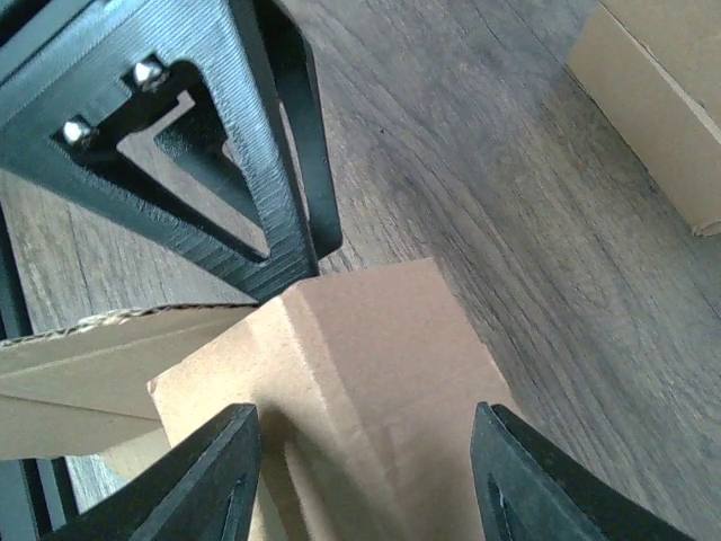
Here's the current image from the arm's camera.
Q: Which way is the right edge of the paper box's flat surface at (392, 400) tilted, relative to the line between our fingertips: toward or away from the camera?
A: away from the camera
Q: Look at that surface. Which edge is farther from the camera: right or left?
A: the right edge
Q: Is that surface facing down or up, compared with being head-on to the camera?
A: up
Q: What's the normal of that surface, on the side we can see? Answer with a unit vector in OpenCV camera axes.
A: (0.56, -0.52, -0.65)
